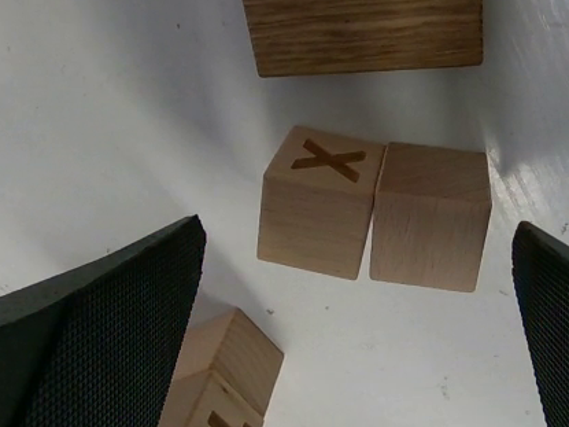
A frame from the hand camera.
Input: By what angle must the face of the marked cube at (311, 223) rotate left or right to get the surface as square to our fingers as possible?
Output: turn it right by 7°
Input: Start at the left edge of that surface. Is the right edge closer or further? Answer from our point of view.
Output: closer
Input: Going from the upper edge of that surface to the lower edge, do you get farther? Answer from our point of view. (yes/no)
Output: yes
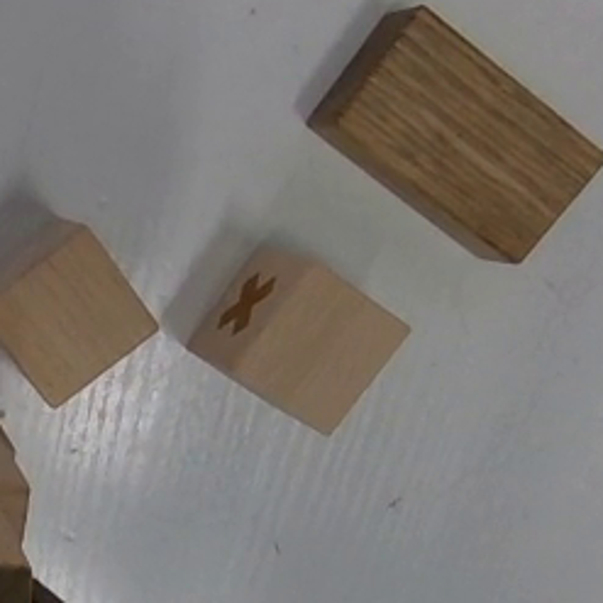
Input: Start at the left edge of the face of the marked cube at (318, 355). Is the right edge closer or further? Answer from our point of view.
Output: further
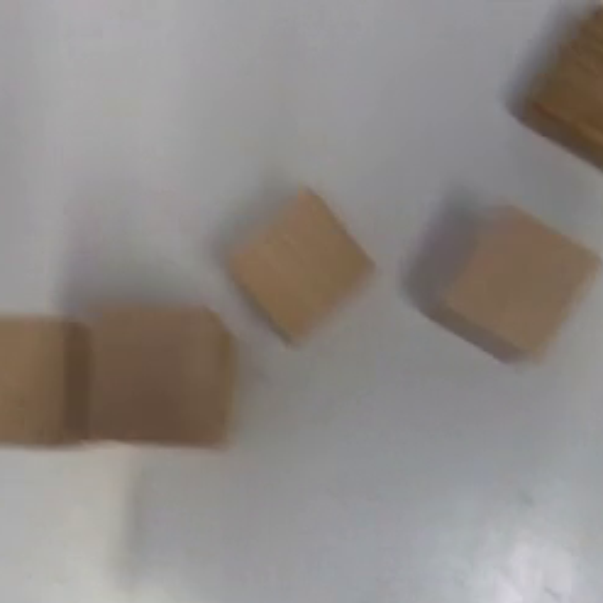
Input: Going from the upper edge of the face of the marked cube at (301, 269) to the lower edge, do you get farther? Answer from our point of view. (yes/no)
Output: no
